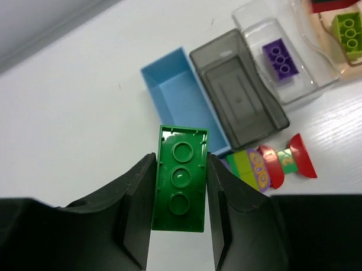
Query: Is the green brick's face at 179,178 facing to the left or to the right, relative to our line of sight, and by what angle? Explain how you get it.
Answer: Normal (right, down, forward): (0.10, -0.23, -0.97)
Result: Right by 5°
